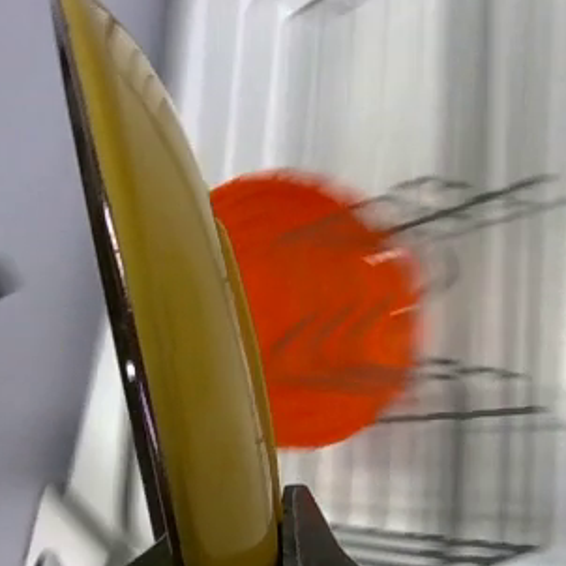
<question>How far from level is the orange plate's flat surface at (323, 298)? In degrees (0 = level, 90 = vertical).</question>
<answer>58 deg</answer>
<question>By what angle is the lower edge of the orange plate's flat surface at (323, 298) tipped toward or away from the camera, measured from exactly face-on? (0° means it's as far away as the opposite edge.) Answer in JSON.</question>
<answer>{"direction": "toward", "degrees": 12}</answer>
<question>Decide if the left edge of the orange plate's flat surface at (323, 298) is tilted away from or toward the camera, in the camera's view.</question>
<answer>toward</answer>
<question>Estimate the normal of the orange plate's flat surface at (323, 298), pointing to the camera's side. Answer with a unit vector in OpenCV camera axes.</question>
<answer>x=0.10, y=-0.23, z=-0.97</answer>
